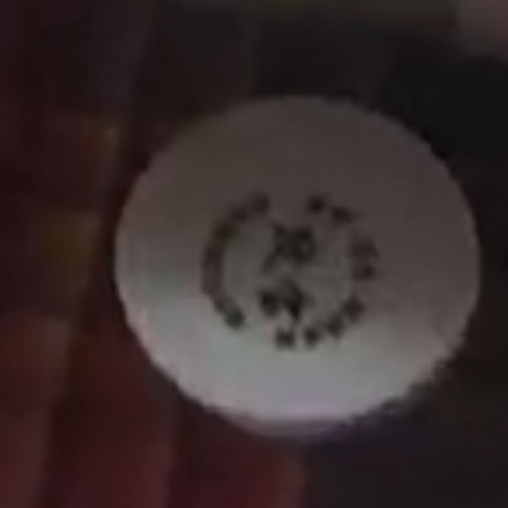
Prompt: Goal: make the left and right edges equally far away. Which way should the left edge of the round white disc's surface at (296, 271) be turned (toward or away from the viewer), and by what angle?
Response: Turn it toward the viewer by 5°

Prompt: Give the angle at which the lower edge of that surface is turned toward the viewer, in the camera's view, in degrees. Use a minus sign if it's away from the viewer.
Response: 10

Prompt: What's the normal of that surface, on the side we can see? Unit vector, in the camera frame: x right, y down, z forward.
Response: x=-0.10, y=-0.18, z=-0.98

